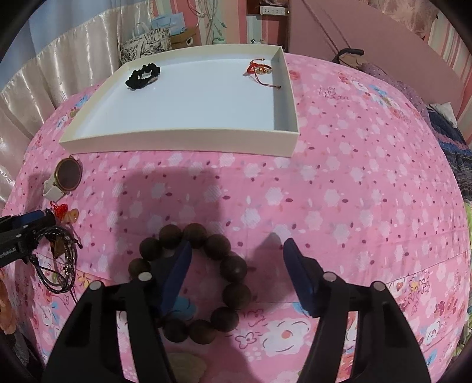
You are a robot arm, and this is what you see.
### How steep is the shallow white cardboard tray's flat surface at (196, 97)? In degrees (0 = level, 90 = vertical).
1°

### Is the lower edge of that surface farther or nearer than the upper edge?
Nearer

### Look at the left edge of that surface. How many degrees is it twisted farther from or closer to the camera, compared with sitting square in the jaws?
3° farther from the camera

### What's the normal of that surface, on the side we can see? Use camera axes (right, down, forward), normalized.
x=-0.05, y=-0.43, z=-0.90

